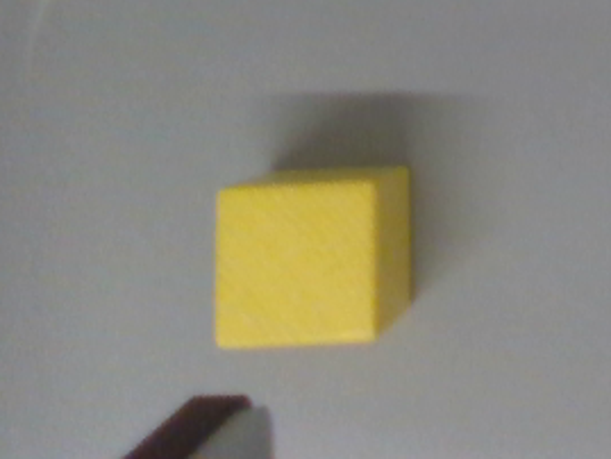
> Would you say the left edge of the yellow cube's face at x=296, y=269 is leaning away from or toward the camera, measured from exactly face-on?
Away from the camera.
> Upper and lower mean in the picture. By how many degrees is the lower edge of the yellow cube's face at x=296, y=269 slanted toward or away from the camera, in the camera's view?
6 deg away from the camera.
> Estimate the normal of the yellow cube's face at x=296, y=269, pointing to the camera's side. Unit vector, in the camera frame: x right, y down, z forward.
[-0.24, 0.07, -0.97]
